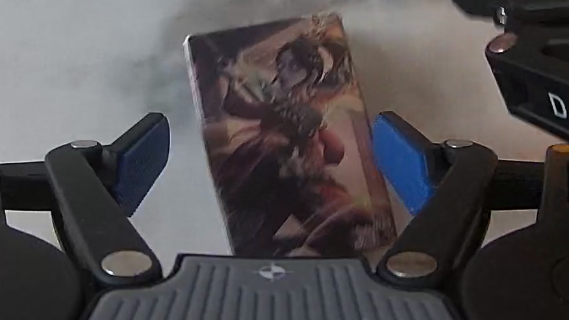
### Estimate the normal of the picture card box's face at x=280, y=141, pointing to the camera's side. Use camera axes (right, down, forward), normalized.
[0.06, -0.19, -0.98]

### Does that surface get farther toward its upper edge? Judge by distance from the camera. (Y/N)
Y

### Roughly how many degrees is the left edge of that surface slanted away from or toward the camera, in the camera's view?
toward the camera by 3 deg

